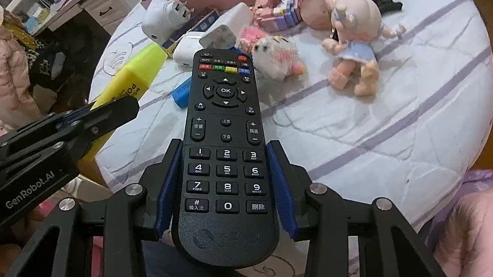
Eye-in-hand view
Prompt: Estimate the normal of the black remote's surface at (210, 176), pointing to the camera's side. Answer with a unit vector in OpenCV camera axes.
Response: [0.18, -0.58, -0.80]

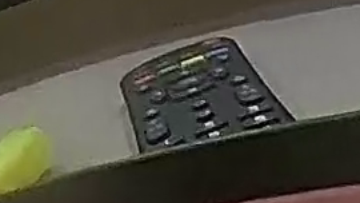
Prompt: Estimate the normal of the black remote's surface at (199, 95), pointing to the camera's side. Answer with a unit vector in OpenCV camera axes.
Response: [-0.35, -0.87, -0.35]

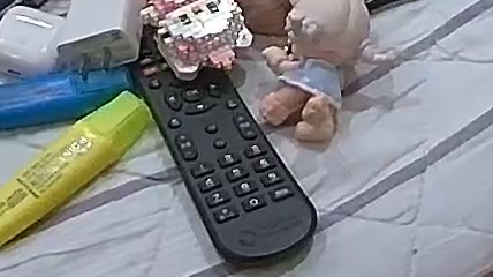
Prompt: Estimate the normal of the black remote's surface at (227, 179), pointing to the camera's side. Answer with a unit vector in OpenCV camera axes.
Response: [-0.04, -0.60, -0.80]

